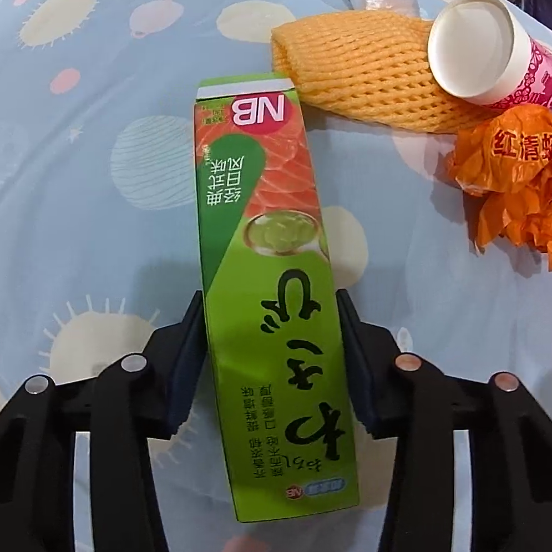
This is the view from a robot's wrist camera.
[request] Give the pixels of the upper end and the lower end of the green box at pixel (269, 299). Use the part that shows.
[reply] (244, 75) and (297, 517)
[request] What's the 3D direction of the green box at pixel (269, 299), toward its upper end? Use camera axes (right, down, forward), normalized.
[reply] x=-0.12, y=-0.98, z=0.17
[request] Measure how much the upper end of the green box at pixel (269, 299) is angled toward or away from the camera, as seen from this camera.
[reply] away by 9°
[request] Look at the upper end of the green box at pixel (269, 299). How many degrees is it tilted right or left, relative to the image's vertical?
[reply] left by 7°
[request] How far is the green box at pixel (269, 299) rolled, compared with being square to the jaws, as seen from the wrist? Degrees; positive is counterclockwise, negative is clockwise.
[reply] 8
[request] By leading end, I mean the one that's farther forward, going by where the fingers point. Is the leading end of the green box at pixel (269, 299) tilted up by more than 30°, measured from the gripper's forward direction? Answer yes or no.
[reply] yes
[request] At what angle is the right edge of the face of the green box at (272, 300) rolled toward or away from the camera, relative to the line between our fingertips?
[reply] 0°
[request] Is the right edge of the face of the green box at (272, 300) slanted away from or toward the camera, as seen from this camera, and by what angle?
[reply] away by 1°
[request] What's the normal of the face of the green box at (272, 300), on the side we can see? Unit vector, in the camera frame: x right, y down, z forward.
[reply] x=0.03, y=-0.17, z=-0.99
